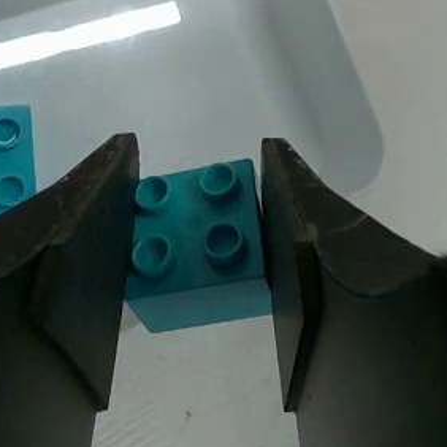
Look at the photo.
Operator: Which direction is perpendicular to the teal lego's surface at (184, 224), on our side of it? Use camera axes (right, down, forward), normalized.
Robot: (-0.15, -0.41, -0.90)
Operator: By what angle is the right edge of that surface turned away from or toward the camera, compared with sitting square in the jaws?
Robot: toward the camera by 7 deg
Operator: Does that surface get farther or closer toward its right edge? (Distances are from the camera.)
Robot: closer
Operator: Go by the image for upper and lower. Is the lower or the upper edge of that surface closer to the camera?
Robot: the lower edge
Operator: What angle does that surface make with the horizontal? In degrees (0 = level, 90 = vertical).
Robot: 43 deg
